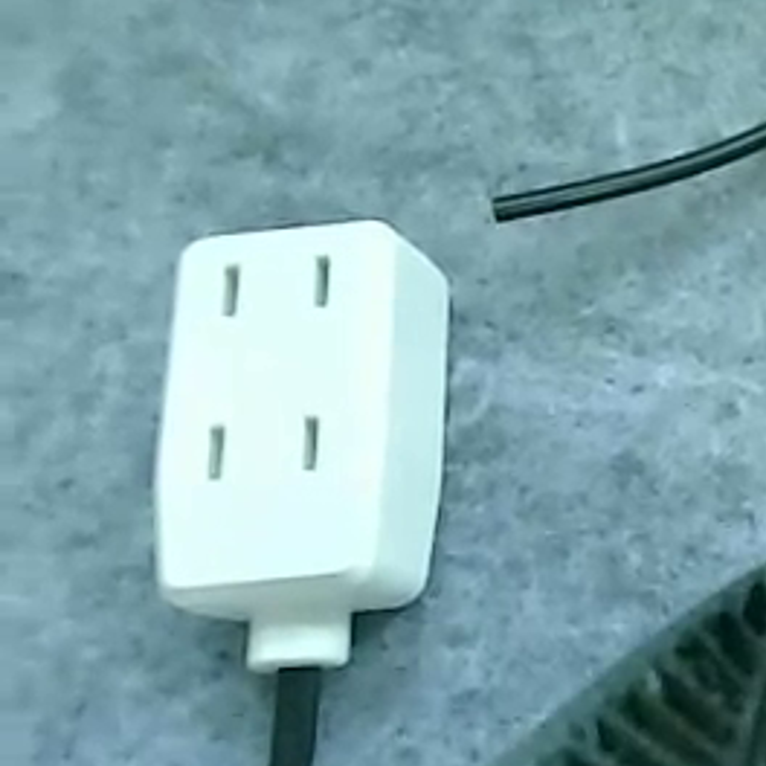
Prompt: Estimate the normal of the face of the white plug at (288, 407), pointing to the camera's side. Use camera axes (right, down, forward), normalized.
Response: x=-0.40, y=-0.30, z=-0.86

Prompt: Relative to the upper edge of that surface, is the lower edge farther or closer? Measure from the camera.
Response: closer

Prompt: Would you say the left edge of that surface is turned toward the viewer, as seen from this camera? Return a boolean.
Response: false

